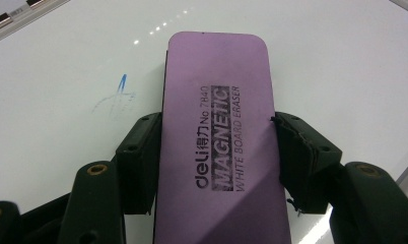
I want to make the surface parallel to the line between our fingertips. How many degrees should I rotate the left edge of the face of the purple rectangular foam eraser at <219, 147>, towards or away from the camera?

turn it 2 degrees away from the camera

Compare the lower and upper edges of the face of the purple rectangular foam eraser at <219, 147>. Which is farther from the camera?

upper

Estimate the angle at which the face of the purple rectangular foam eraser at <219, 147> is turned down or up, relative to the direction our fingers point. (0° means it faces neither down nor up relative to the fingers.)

38 degrees up

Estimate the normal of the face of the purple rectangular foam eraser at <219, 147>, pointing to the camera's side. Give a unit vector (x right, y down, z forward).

[0.07, -0.34, -0.94]

